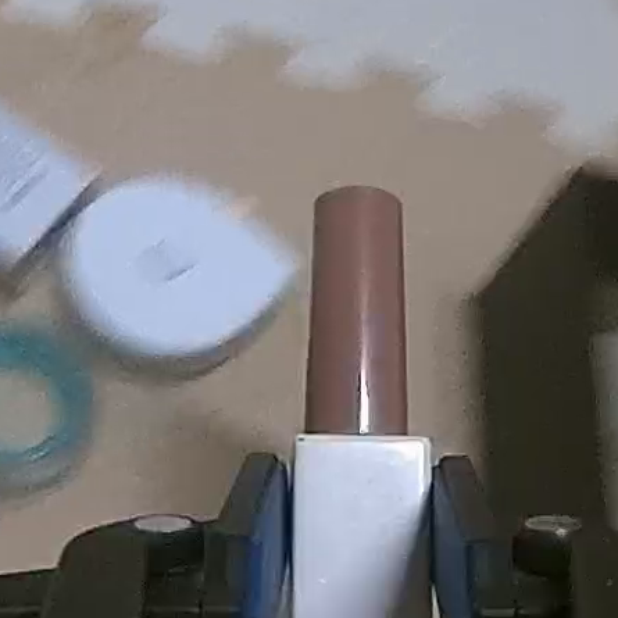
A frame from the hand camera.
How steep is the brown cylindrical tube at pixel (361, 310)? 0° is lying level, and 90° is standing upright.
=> 3 deg.
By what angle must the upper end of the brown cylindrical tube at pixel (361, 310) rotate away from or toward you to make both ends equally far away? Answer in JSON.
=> {"turn": "toward", "degrees": 33}
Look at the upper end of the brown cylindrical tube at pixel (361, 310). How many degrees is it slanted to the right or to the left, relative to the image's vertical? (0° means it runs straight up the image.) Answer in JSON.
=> {"direction": "right", "degrees": 1}
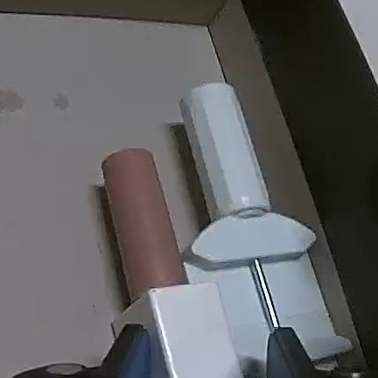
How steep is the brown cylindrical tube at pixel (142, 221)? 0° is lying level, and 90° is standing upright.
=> 1 deg.
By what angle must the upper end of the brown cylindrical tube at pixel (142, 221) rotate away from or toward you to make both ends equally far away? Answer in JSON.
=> {"turn": "toward", "degrees": 19}
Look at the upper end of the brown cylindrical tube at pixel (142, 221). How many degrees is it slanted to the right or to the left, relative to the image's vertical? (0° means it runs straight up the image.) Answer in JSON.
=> {"direction": "left", "degrees": 14}
